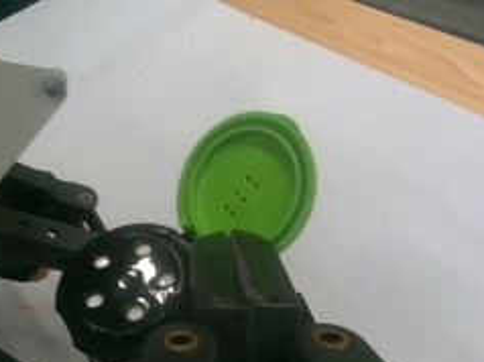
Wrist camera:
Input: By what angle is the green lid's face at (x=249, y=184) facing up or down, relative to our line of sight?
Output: Up by 2 degrees
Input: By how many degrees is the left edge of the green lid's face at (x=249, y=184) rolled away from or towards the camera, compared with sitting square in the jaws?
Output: Away from the camera by 27 degrees
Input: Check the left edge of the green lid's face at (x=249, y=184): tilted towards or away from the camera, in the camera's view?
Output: Away from the camera
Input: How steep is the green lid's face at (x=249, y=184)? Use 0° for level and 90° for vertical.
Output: 43 degrees
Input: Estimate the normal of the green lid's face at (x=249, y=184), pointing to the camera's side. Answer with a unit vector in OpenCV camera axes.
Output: [-0.33, -0.03, -0.94]
